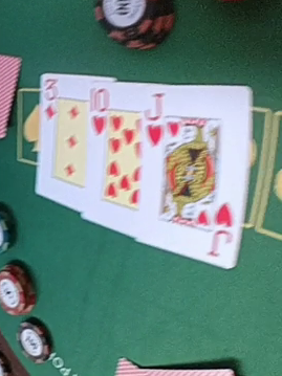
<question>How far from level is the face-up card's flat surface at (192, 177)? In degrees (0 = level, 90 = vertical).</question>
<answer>0°</answer>
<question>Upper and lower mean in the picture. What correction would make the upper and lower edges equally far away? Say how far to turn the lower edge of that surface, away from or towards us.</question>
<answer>turn it towards us by 8°</answer>
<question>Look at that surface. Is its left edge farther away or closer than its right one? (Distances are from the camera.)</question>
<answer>farther away</answer>
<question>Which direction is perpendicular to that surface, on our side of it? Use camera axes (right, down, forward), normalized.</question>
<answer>[-0.51, 0.15, -0.85]</answer>
